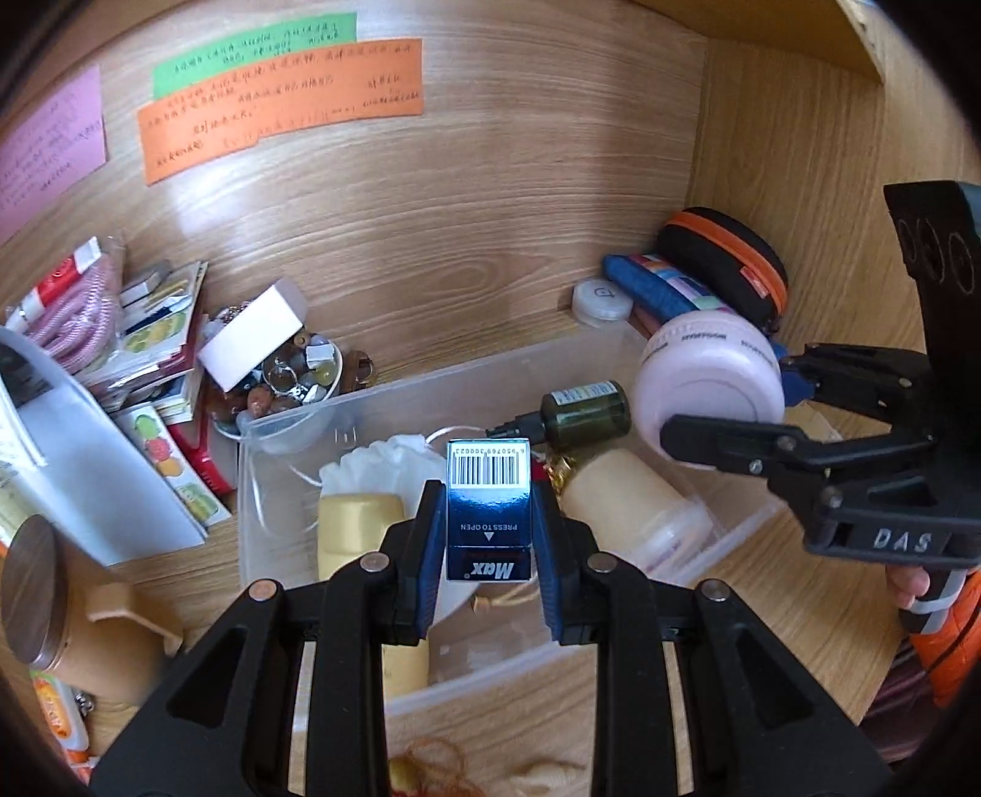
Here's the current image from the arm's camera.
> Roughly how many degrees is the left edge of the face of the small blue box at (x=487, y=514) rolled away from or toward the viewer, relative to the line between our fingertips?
3 deg away
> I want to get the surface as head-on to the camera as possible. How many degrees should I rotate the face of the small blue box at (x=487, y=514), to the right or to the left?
turn it 3 deg right
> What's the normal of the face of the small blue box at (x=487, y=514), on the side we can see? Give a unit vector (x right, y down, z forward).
[-0.04, -0.27, -0.96]
